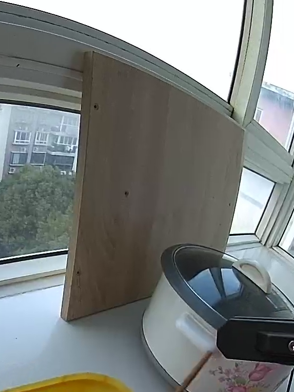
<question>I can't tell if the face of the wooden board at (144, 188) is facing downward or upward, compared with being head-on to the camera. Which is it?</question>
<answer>down</answer>
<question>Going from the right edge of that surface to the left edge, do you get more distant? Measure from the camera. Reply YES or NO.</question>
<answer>NO</answer>
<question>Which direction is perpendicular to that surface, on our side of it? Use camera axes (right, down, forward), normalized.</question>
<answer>(0.77, 0.21, -0.60)</answer>
